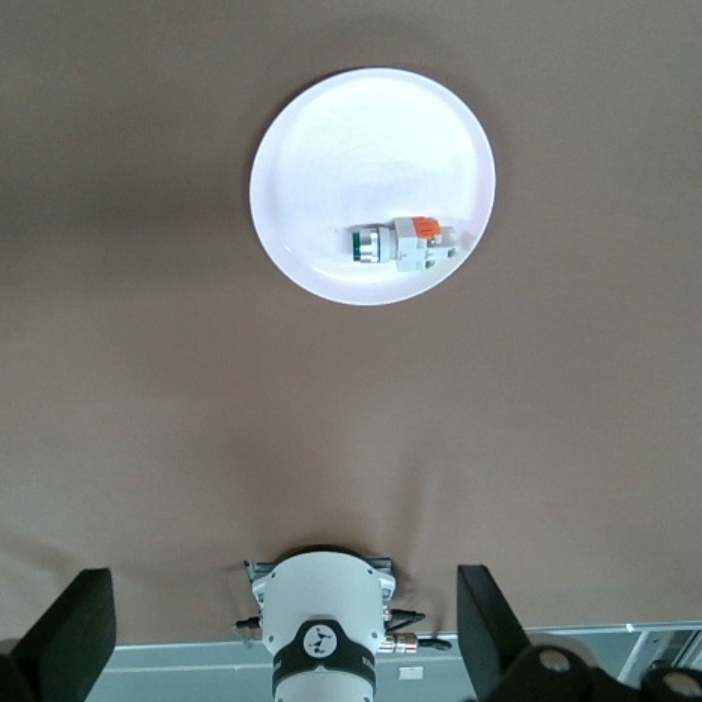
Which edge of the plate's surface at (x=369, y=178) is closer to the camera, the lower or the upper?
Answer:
The upper edge
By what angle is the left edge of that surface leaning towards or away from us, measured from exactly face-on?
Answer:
5 deg towards us
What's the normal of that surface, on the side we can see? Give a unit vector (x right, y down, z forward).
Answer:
[0.06, 0.59, -0.81]
